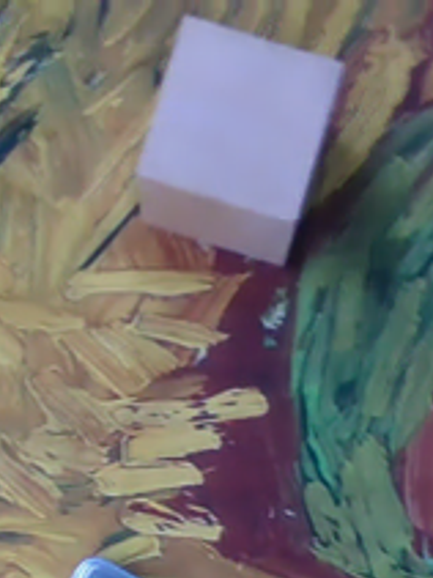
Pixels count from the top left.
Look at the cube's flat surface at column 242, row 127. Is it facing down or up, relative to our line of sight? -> up
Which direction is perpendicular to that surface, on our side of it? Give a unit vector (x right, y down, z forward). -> x=0.02, y=-0.22, z=-0.98
